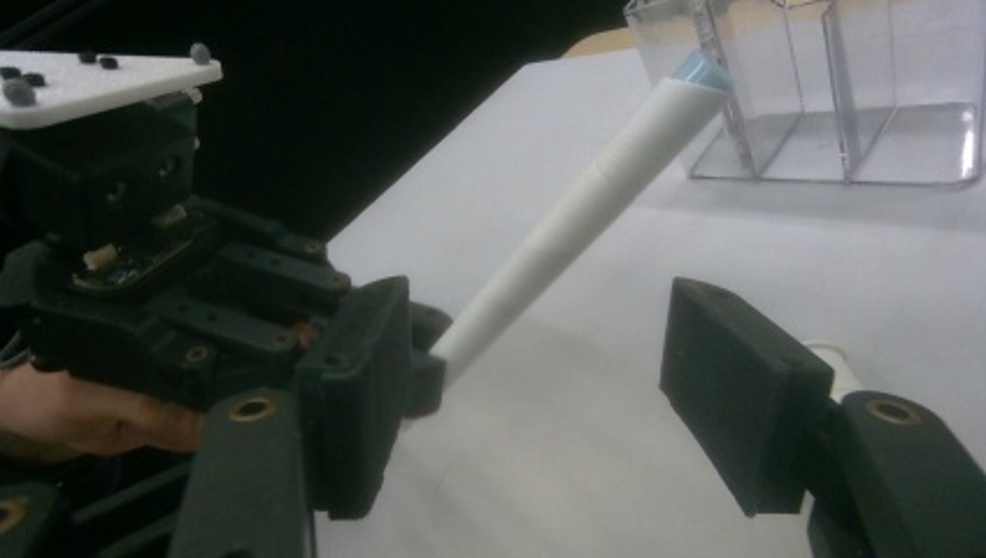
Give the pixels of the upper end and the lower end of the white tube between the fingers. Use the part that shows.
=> (717, 67) and (434, 372)
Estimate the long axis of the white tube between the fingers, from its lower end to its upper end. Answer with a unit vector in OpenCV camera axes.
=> [0.53, -0.61, -0.58]
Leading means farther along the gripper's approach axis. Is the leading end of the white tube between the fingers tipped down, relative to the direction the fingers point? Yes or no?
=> Yes.
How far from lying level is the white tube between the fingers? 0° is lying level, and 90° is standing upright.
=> 29°.
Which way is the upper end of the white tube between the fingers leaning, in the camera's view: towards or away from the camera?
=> Towards the camera.
